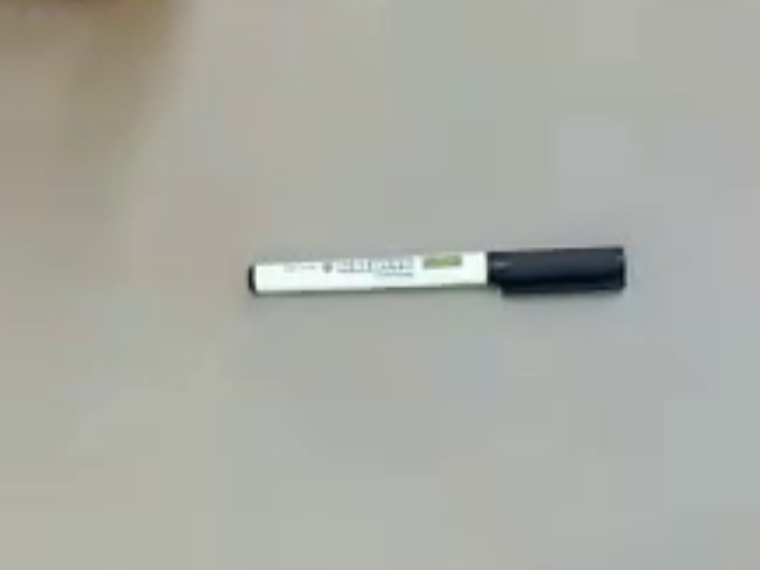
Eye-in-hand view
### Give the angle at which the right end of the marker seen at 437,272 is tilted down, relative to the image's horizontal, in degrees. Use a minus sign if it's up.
-1

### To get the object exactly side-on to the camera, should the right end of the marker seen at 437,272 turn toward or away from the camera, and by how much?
Turn it 5 degrees away from the camera.

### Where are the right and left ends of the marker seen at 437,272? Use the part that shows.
625,267 and 250,277

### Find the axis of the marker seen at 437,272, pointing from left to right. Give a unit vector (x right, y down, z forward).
x=0.99, y=-0.02, z=-0.13

